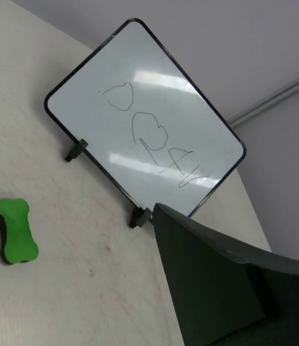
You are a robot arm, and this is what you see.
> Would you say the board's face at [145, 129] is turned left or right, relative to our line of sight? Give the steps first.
Normal (right, down, forward): x=0.42, y=0.01, z=-0.91
Result: right
